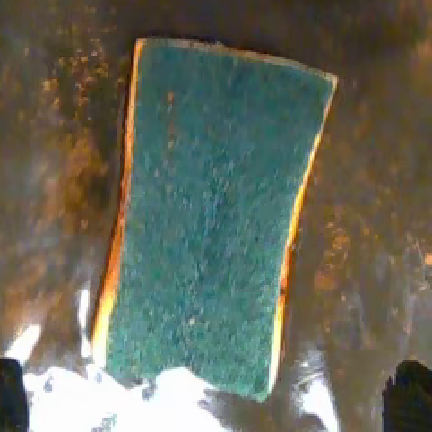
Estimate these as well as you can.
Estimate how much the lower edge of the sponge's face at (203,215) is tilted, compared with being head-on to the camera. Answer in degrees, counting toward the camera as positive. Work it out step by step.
Normal (right, down, forward): x=0.09, y=0.19, z=-0.98
Result: -11
